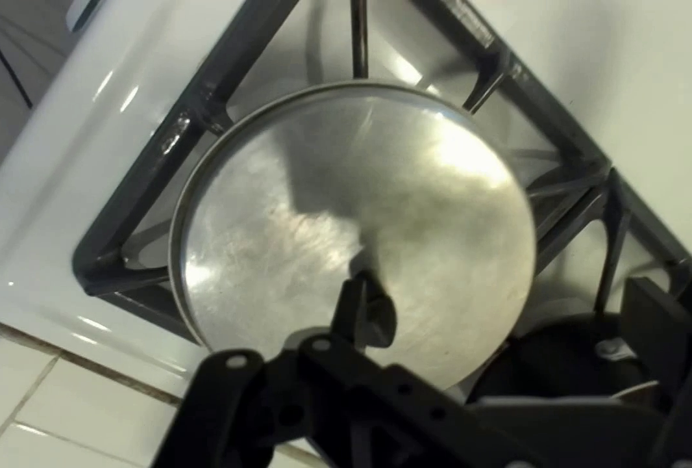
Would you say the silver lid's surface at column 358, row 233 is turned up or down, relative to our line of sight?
Down.
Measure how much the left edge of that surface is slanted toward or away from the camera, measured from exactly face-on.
2 degrees toward the camera.
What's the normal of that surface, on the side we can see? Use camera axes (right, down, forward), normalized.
x=0.01, y=0.34, z=-0.94
